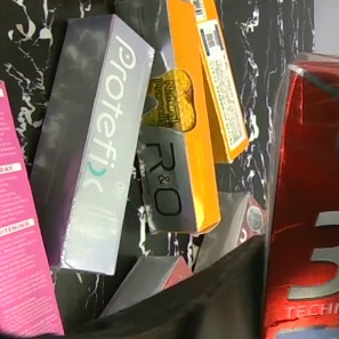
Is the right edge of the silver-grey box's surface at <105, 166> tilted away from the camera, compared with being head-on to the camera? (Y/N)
Y
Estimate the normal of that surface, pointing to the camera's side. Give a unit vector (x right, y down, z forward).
x=0.82, y=-0.03, z=-0.57
